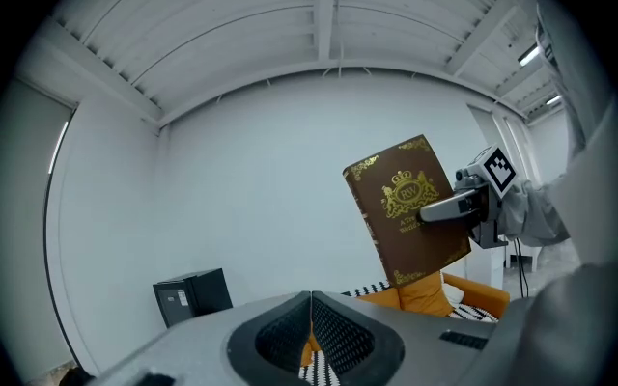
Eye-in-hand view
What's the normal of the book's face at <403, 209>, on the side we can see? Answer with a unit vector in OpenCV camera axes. [-0.27, -0.13, -0.96]
